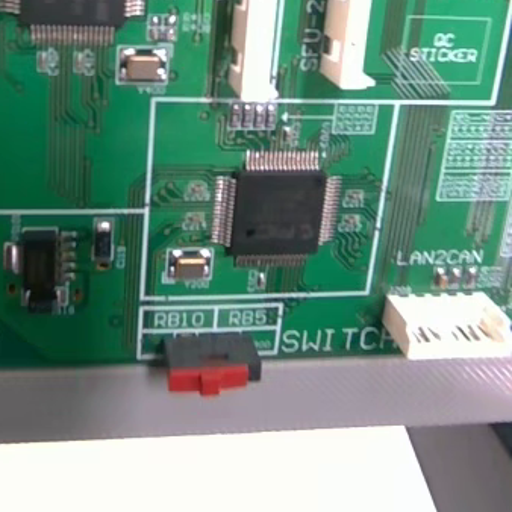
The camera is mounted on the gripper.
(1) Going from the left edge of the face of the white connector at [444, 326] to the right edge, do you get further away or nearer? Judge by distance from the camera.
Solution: further away
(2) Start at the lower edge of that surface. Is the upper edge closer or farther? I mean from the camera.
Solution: farther
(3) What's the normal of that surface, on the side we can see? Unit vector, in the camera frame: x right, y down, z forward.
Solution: (0.31, -0.46, -0.84)
